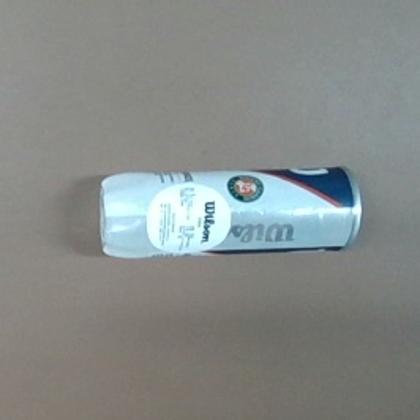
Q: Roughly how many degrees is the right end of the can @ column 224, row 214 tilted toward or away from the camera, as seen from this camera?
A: 15° away from the camera
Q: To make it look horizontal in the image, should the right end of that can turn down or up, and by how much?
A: turn it 2° down
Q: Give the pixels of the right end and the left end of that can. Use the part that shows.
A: column 361, row 210 and column 101, row 218
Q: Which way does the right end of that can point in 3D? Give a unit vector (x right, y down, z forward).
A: (0.97, -0.02, 0.23)
